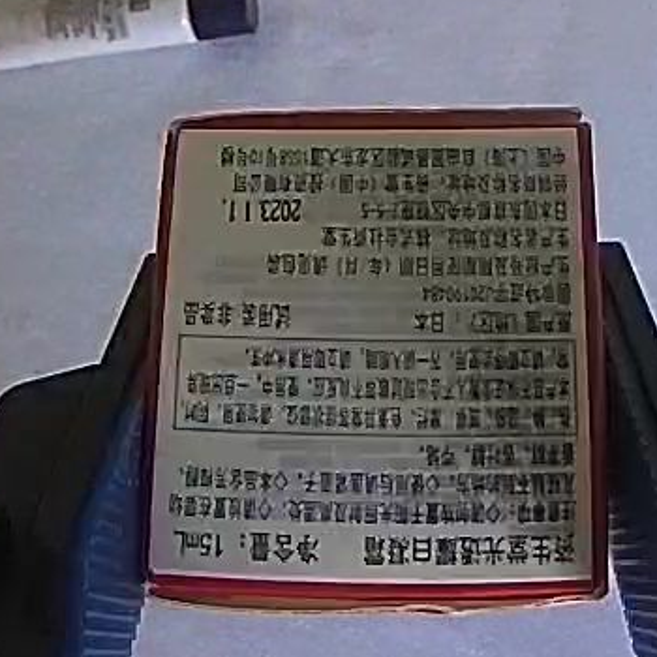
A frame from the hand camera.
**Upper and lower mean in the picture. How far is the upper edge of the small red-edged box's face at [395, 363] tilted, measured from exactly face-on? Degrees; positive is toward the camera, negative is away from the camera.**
-5

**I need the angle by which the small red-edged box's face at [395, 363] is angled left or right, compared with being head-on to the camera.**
Left by 4 deg

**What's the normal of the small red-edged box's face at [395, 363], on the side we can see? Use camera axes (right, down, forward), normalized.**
x=-0.13, y=-0.12, z=-0.98

